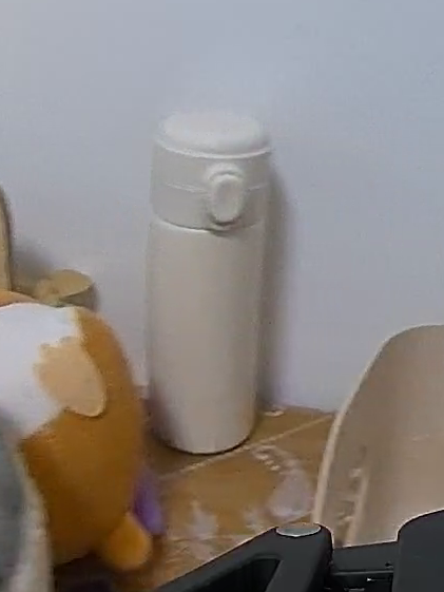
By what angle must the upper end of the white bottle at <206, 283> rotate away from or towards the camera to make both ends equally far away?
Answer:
Turn it 29° away from the camera
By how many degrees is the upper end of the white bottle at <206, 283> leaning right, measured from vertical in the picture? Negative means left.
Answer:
2
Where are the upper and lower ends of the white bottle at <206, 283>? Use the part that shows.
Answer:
<220, 113> and <206, 454>
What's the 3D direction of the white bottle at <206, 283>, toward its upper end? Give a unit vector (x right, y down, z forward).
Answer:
[0.05, -0.88, -0.47]
